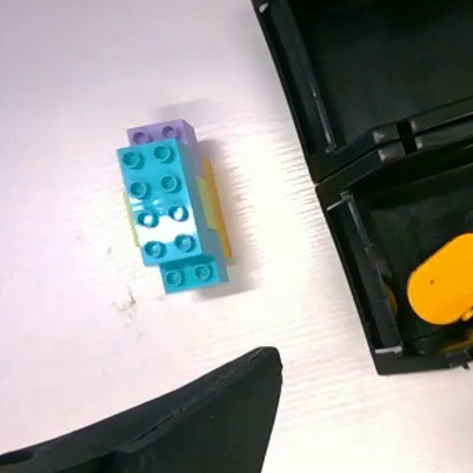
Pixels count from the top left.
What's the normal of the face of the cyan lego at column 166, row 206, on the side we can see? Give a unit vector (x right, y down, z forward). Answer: [-0.23, -0.08, -0.97]
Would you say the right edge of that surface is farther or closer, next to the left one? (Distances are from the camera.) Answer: Closer.
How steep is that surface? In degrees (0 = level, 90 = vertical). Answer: 2 degrees.
